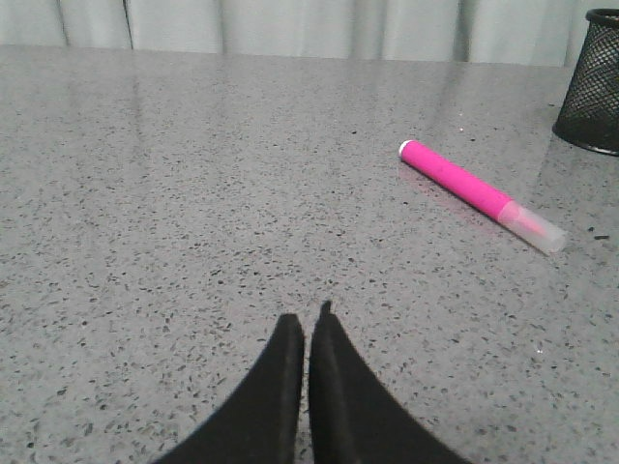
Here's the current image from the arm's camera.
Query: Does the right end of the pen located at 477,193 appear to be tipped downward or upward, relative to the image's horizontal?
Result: Downward.
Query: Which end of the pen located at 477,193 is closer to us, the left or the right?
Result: The right end.
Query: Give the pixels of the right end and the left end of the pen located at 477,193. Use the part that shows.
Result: 562,247 and 400,145
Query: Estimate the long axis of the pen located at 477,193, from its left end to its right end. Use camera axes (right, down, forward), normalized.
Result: [0.49, 0.53, -0.70]
